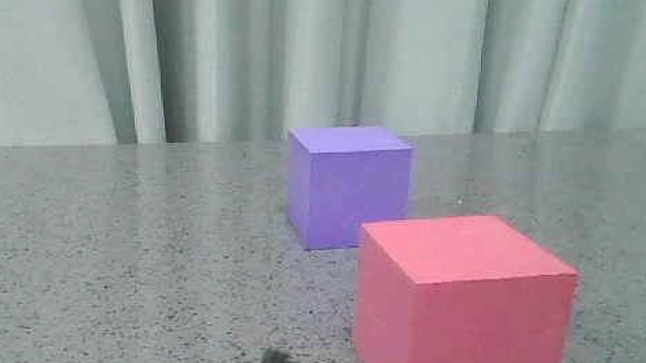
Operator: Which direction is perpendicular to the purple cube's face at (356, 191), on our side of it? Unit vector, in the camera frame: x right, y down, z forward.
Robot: (0.25, 0.31, -0.92)
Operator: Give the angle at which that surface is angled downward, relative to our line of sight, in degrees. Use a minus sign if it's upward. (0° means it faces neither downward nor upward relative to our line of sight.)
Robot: 20
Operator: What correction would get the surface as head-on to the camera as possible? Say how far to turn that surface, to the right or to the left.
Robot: Turn it 18 degrees left
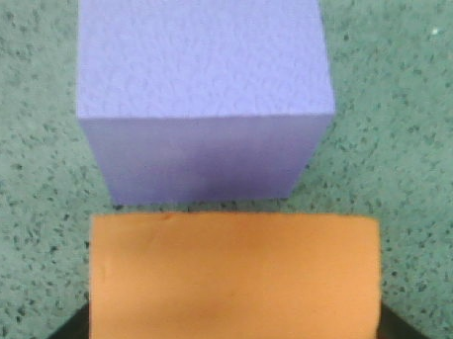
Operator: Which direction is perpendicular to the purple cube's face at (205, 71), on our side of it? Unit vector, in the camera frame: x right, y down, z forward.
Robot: (0.06, -0.42, -0.91)
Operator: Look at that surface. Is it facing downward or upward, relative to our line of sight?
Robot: Up
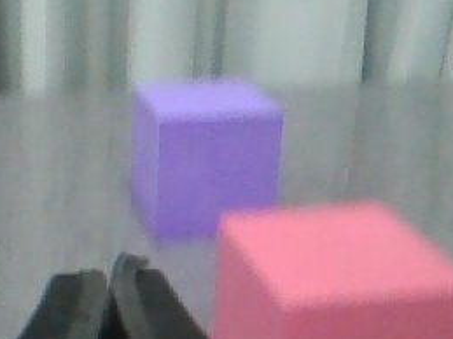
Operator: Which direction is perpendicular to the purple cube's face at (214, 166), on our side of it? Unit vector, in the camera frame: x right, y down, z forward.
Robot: (0.31, 0.32, -0.89)
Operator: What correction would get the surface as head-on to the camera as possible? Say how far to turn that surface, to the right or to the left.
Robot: Turn it 18 degrees left
